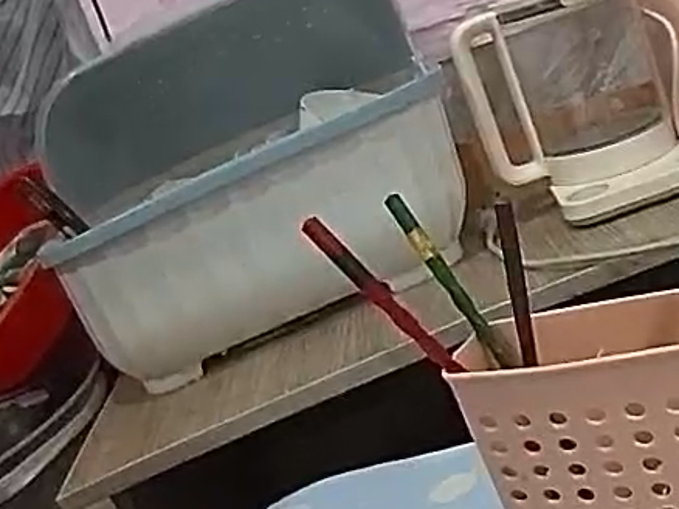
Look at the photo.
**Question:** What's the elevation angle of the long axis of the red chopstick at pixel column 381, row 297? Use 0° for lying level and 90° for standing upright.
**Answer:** 68 degrees

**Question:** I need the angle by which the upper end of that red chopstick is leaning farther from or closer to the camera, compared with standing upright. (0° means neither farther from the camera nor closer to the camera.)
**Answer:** 4 degrees farther

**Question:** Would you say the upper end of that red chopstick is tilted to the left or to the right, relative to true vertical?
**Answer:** left

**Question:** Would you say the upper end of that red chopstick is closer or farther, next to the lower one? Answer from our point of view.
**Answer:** closer

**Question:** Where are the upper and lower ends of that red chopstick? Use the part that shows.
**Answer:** column 305, row 218 and column 458, row 374

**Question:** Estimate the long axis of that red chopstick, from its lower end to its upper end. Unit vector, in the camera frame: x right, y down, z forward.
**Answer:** x=-0.70, y=-0.71, z=-0.12

